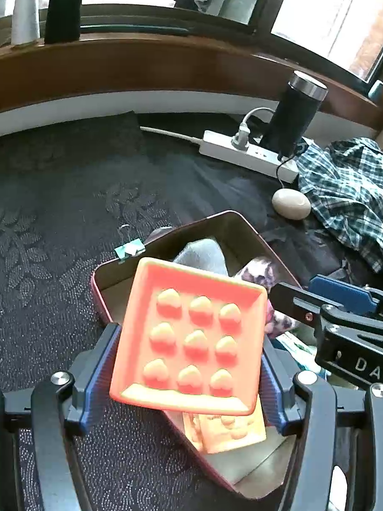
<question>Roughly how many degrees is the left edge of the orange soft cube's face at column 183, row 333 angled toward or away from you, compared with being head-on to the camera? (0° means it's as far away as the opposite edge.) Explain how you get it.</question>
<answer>Normal (right, down, forward): x=0.27, y=-0.33, z=-0.90
Result: 14 degrees toward me</answer>
